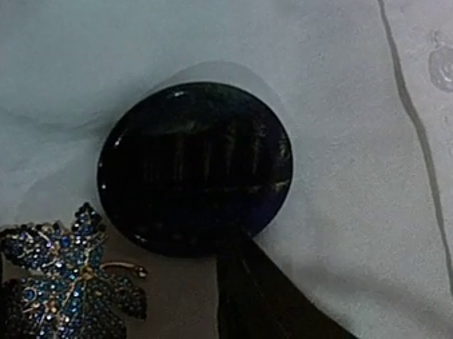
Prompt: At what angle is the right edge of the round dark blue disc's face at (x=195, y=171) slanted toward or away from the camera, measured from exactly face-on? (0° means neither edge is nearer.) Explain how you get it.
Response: Normal (right, down, forward): [0.10, 0.17, -0.98]
Result: Away from the camera by 2 degrees.

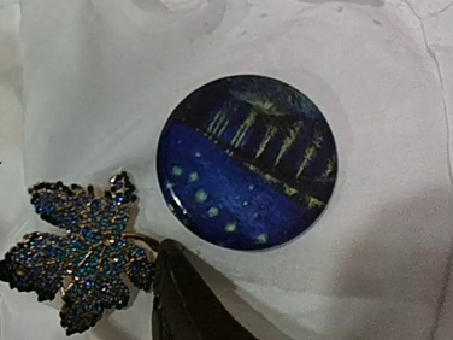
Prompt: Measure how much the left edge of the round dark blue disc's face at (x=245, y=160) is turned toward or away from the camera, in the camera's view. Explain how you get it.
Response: Normal (right, down, forward): [0.08, -0.26, -0.96]
Result: Toward the camera by 7 degrees.

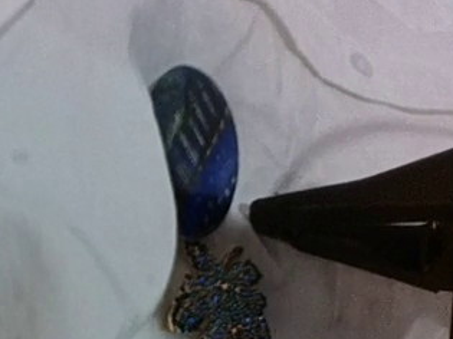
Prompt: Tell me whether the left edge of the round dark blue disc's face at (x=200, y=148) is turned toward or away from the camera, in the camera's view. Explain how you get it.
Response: Normal (right, down, forward): [0.69, -0.12, -0.72]
Result: Toward the camera.

